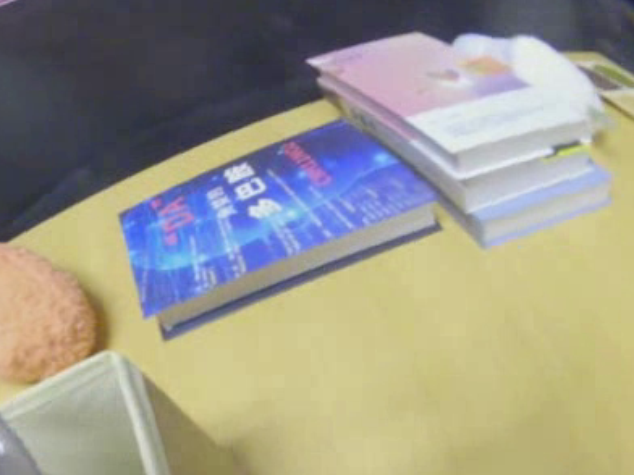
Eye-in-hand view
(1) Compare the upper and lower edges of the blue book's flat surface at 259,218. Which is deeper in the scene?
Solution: Upper
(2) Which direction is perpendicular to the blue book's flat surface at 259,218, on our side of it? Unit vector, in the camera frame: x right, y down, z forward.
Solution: x=-0.25, y=-0.70, z=-0.67
